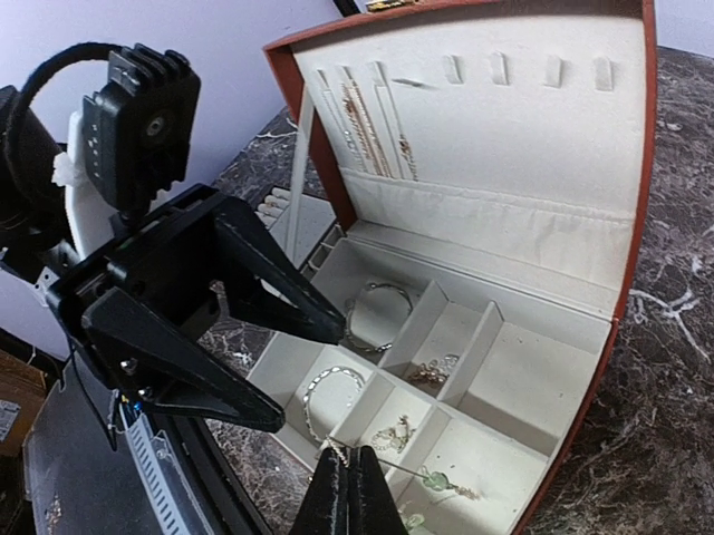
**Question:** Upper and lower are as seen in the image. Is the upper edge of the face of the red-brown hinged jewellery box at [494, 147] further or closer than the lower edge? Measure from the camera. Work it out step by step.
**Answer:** Normal (right, down, forward): (-0.62, 0.65, -0.44)
Result: closer

